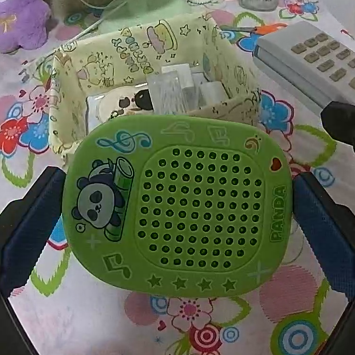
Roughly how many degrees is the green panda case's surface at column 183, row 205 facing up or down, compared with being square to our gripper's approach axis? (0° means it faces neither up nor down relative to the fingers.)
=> 36° up
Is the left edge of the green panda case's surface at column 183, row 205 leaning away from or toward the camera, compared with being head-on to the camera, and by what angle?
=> 3° toward the camera
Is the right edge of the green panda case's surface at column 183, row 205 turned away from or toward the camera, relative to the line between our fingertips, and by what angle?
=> 1° away from the camera
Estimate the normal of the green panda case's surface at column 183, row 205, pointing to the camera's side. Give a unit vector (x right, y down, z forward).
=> (0.04, -0.05, -1.00)
